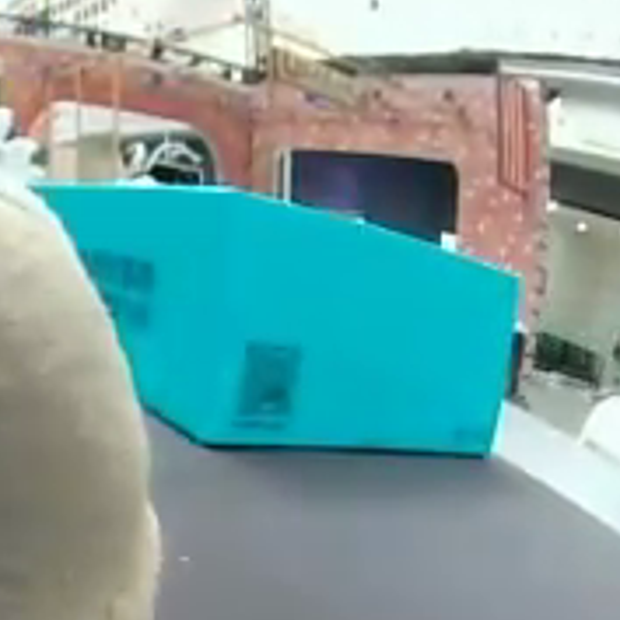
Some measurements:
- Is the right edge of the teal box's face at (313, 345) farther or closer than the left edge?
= farther
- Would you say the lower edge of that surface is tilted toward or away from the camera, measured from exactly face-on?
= away
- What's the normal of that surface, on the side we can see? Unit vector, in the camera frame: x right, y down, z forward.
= [0.65, 0.16, -0.74]
